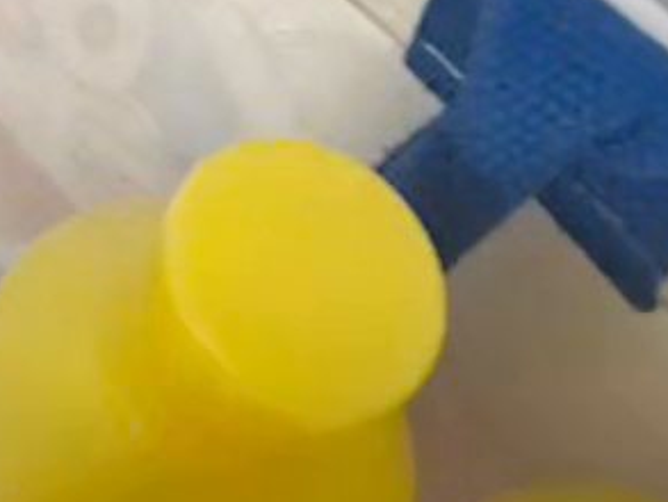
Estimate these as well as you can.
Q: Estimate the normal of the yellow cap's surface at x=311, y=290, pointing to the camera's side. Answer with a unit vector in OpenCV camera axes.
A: x=0.33, y=-0.38, z=-0.86
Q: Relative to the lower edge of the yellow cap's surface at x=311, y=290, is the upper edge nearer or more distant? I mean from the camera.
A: more distant
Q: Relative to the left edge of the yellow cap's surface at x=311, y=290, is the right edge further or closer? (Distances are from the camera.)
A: further
